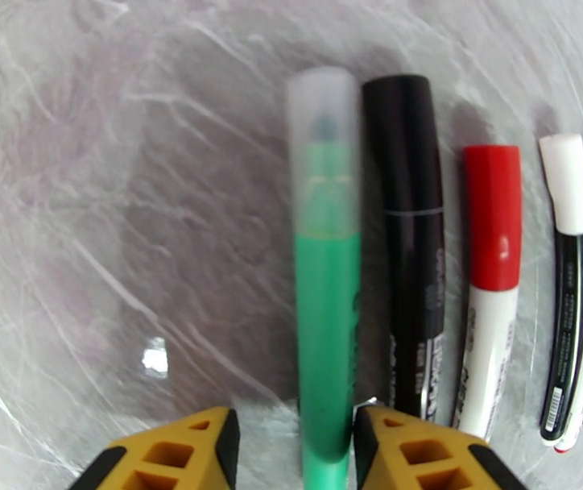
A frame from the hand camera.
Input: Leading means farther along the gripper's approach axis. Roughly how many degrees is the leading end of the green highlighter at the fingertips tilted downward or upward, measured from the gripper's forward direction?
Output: upward by 73°
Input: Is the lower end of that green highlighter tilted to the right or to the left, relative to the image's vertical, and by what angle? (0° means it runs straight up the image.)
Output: 0°
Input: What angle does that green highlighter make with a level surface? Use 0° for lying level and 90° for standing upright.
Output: 4°
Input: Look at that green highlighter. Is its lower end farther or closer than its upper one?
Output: farther
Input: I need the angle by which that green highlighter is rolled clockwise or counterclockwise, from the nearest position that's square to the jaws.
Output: counterclockwise by 2°
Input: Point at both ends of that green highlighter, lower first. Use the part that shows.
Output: x=324, y=489 and x=321, y=67
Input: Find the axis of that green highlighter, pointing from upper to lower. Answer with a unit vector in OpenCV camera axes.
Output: x=0.03, y=0.99, z=0.15
